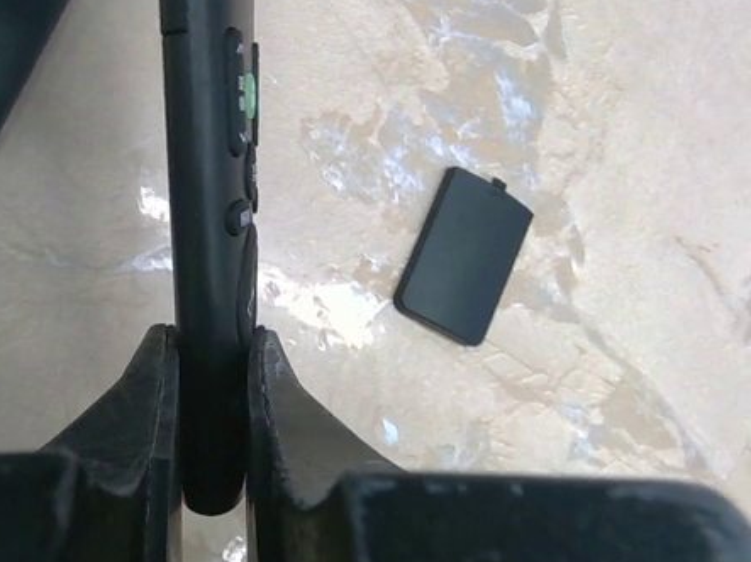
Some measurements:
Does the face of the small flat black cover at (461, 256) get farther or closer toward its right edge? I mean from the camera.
Farther

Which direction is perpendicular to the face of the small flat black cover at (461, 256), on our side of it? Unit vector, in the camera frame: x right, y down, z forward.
x=0.46, y=-0.02, z=-0.89

